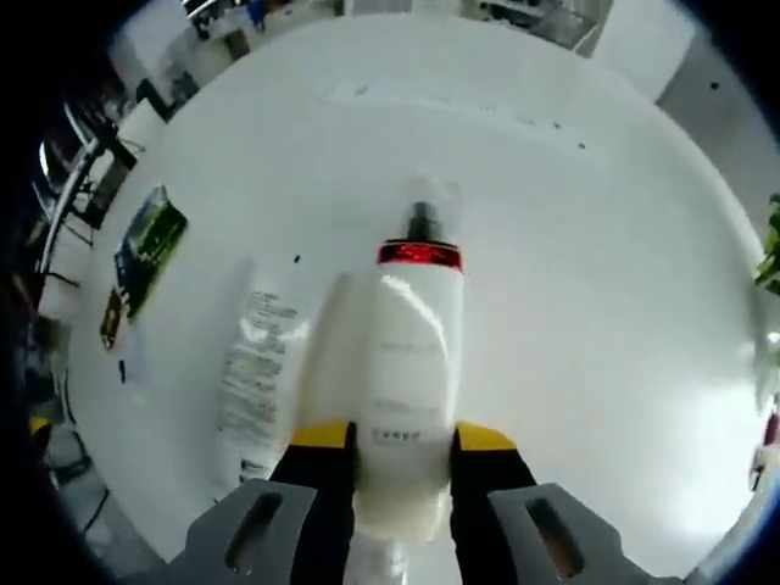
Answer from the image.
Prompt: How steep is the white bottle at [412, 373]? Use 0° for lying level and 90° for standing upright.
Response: 2 deg

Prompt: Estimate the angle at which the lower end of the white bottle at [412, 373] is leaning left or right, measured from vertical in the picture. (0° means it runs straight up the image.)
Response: Left by 4 deg

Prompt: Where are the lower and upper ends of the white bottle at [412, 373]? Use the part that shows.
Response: [398, 541] and [423, 201]

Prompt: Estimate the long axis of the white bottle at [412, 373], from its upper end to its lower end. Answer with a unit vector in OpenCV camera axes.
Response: (-0.08, 0.96, -0.26)

